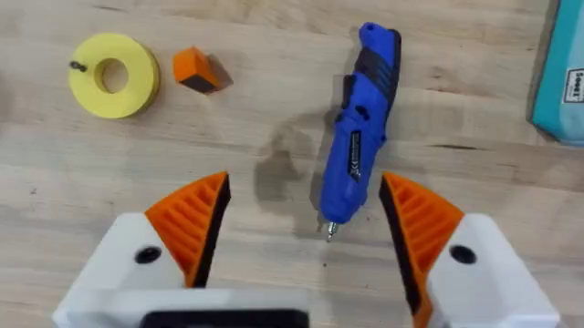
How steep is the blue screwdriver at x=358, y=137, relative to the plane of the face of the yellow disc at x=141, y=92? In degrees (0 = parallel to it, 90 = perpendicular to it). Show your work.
Ends: lower x=328, y=241; upper x=389, y=26
Axis, upper to lower (right, down, forward): x=-0.27, y=0.96, z=0.04
Other normal: x=-0.01, y=0.10, z=-0.99
Result: 4°
